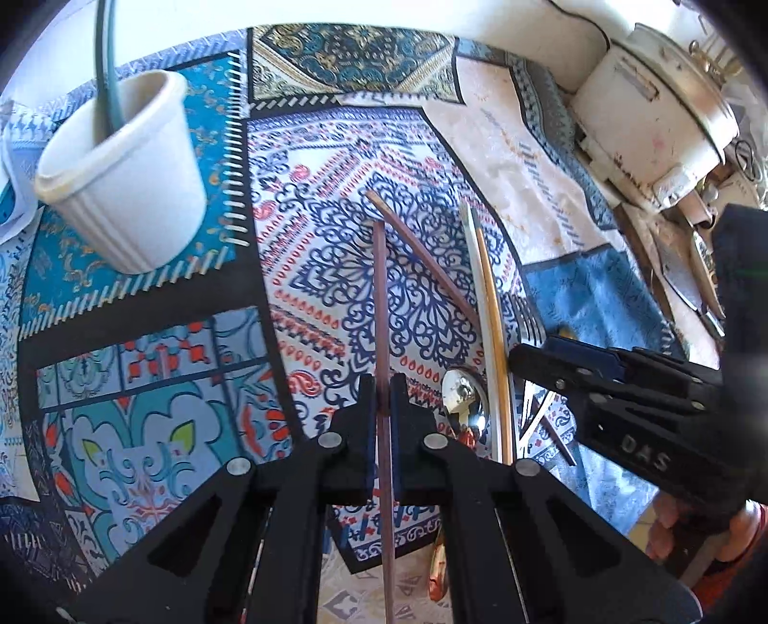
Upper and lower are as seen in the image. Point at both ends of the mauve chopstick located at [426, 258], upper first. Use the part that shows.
[367, 190] and [481, 329]
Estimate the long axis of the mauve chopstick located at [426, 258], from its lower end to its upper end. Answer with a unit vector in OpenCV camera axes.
x=-0.60, y=-0.79, z=0.14
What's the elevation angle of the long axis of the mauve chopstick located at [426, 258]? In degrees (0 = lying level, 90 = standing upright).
0°
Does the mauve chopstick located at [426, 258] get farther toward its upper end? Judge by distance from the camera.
yes
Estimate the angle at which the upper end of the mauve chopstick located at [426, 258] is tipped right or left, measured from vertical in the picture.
left by 40°
